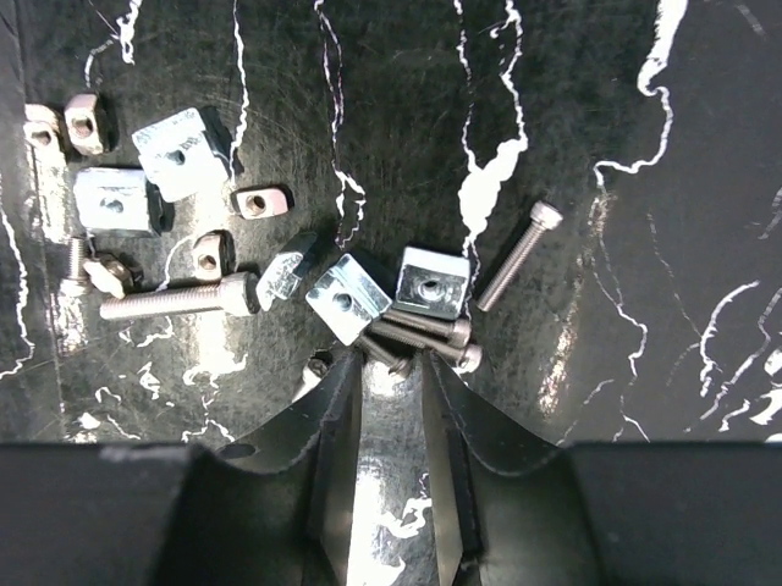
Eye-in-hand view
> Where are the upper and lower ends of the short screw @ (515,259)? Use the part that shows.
(551,206) and (481,310)
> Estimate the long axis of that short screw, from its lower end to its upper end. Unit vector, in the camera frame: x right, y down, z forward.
(0.46, -0.80, -0.38)
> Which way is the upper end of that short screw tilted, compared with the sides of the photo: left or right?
Right
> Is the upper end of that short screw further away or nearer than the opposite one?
Nearer
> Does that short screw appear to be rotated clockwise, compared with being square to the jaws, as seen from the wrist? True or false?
True
